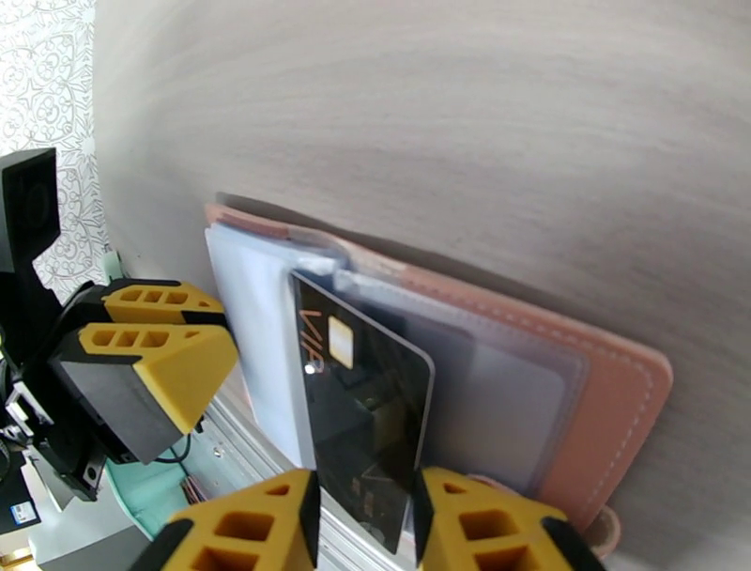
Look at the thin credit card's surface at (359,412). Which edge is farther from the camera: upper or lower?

Lower.

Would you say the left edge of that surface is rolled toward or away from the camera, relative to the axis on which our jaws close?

Away.

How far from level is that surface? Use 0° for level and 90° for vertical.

3°.

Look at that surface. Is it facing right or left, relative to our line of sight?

Left.

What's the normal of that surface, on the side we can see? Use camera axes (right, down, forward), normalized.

x=-0.70, y=0.26, z=-0.67

